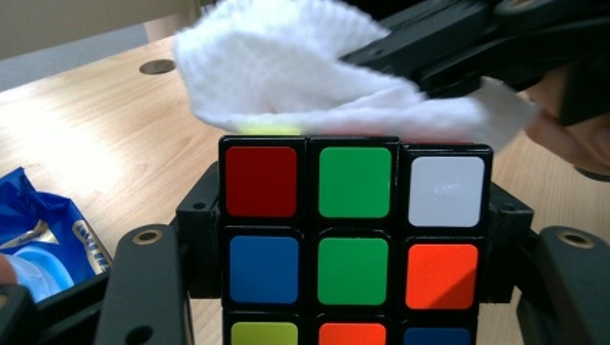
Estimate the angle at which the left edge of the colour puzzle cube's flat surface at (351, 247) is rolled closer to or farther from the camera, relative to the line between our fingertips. 2 degrees farther from the camera
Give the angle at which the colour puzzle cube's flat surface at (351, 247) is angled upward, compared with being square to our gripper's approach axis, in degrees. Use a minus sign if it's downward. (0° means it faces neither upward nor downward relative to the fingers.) 11
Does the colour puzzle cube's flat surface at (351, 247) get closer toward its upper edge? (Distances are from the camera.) Yes
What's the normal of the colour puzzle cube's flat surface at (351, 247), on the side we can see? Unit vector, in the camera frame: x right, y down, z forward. (-0.04, 0.12, -0.99)
